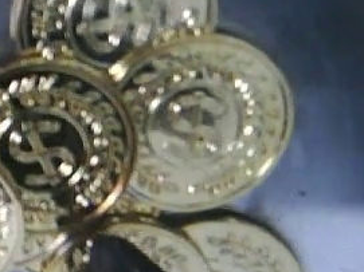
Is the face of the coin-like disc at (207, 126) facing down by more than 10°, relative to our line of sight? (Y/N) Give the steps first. Normal (right, down, forward): x=0.30, y=0.37, z=-0.88
Result: Y
